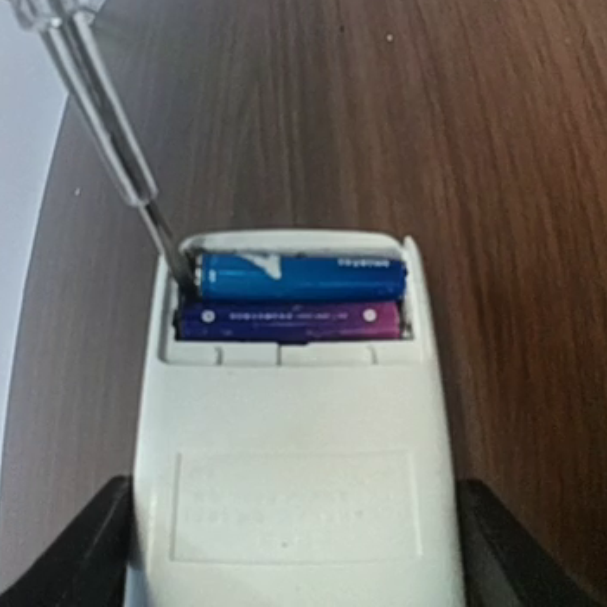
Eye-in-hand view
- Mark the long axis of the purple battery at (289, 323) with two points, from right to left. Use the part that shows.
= (400, 322) and (179, 320)
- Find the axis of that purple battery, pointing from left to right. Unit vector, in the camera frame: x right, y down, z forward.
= (1.00, 0.01, 0.05)
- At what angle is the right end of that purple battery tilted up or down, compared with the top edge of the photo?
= 1 degree down.
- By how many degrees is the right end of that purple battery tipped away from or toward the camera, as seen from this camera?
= 1 degree away.
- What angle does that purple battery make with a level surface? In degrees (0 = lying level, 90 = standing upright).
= 54 degrees.
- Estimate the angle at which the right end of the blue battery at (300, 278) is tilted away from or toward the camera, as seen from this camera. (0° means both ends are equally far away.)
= 3 degrees away.
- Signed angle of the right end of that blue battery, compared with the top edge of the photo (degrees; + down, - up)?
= 1
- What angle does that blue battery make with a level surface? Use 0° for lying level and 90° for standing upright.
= 54 degrees.
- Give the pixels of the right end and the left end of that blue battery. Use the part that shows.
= (405, 280) and (196, 276)
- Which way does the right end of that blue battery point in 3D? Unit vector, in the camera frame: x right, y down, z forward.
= (1.00, 0.02, 0.05)
